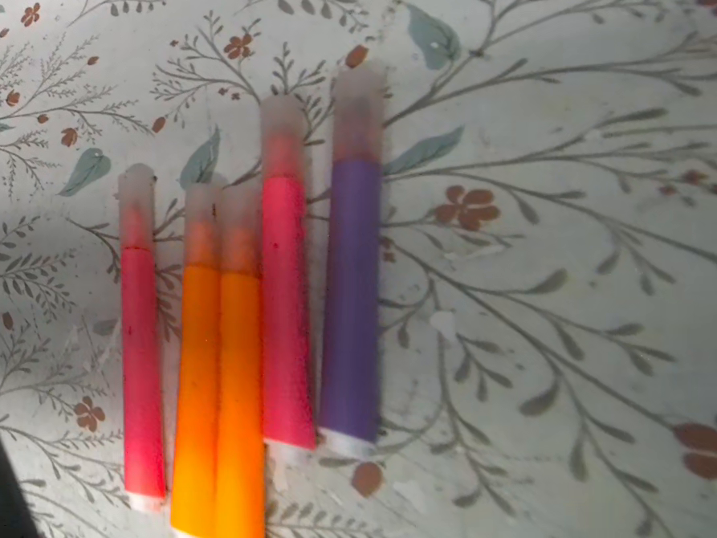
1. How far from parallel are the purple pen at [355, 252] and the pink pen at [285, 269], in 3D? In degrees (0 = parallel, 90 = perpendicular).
5 deg
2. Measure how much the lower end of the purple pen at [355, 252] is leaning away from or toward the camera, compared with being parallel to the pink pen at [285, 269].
0 deg
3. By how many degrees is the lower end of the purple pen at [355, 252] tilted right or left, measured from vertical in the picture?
left by 2 deg
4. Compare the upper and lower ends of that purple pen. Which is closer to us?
the lower end
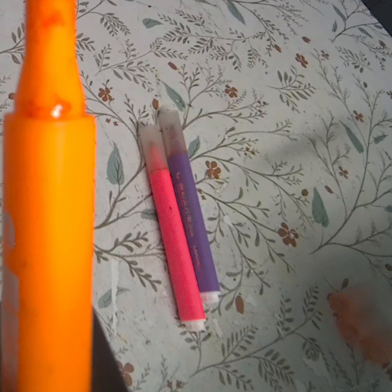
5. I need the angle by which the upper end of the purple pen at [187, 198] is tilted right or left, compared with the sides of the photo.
left by 14 deg
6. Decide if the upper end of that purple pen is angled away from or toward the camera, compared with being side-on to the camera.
away from the camera
